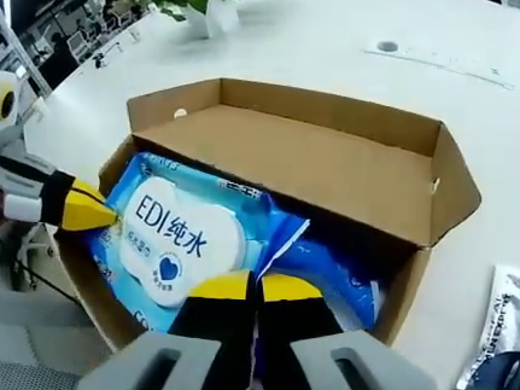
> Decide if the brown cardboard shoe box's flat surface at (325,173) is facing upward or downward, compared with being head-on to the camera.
upward
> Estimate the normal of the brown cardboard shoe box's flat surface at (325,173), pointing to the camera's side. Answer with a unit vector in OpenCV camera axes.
x=0.03, y=-0.84, z=-0.54
